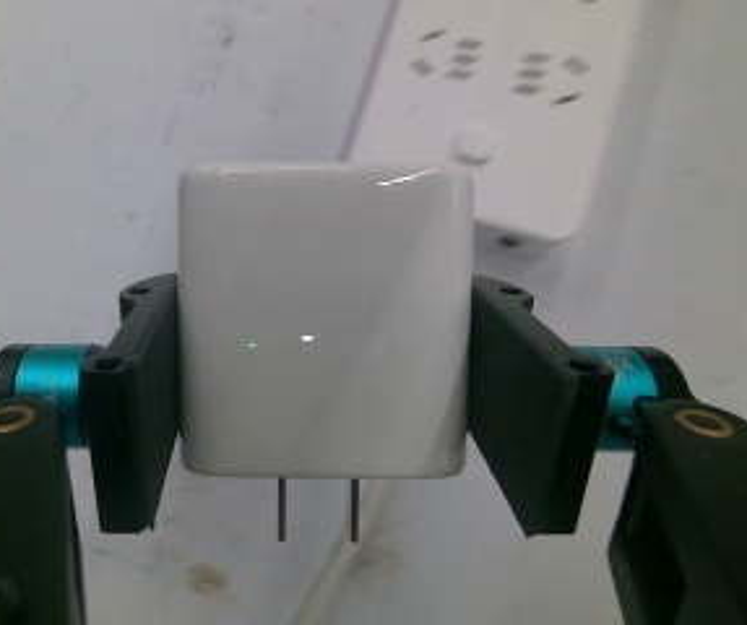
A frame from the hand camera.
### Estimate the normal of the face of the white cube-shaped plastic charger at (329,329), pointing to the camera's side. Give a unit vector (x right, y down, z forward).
(0.11, 0.10, -0.99)

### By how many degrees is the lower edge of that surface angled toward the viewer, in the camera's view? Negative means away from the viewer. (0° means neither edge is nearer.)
-7

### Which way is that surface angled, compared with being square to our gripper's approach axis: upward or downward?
Upward.

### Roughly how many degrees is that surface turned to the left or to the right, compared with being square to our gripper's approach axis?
To the left by 4 degrees.

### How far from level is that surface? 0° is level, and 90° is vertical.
15 degrees.

